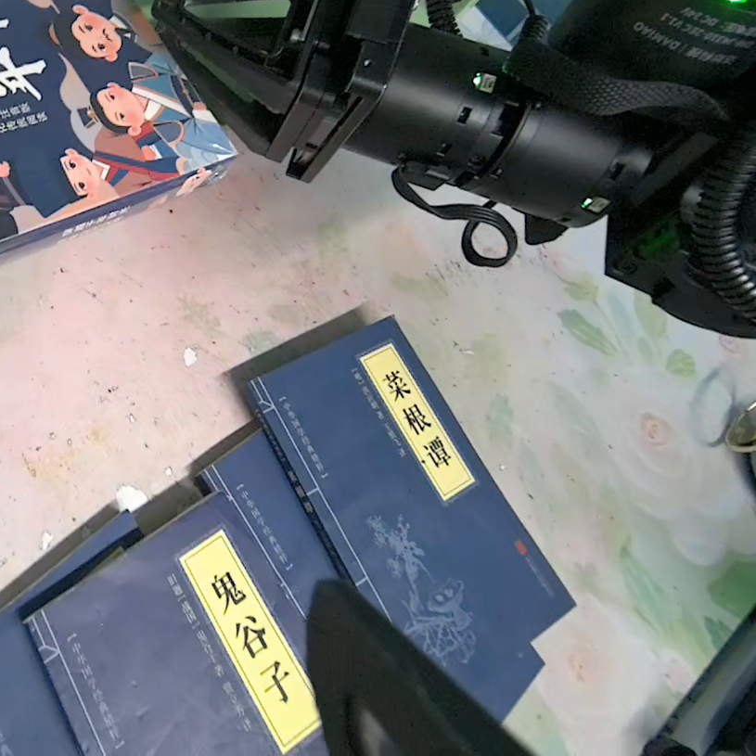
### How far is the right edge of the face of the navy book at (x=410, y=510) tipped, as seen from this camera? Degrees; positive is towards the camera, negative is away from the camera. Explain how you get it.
Normal (right, down, forward): [0.62, -0.30, -0.73]
Result: -41

